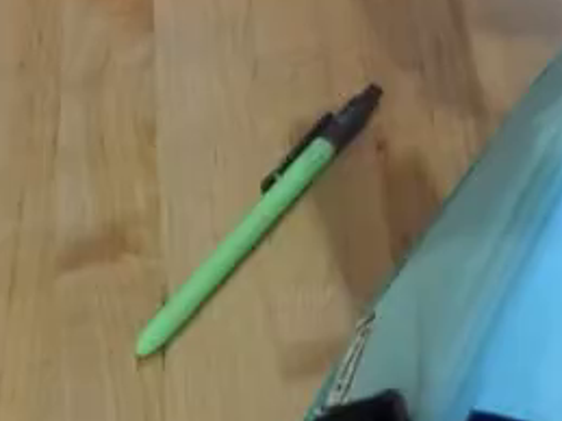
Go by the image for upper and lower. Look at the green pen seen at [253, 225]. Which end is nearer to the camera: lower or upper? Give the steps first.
Ends: upper [375, 84]; lower [139, 356]
Axis, lower to upper (right, down, forward): (0.62, -0.71, 0.34)
Result: the lower end
